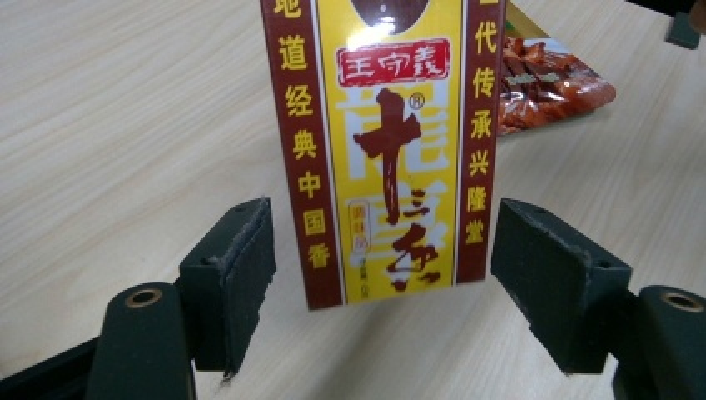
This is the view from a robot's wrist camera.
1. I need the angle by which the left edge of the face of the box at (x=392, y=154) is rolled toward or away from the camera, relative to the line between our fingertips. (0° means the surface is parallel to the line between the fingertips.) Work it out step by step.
Normal (right, down, forward): x=0.12, y=0.30, z=-0.95
Line between the fingertips: x=1.00, y=0.00, z=0.00
Result: 7° toward the camera
